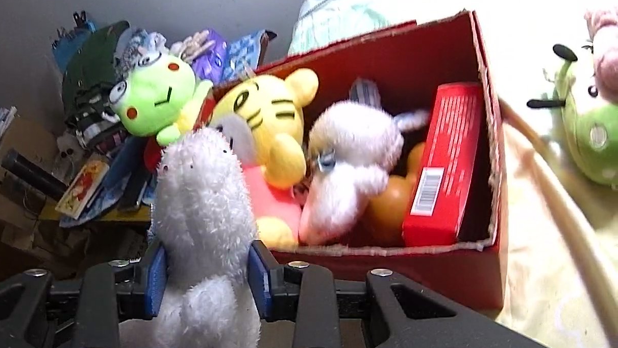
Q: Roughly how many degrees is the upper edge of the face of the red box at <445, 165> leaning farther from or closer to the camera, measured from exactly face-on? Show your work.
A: Normal (right, down, forward): [-0.53, -0.54, -0.65]
Result: 35° farther from the camera
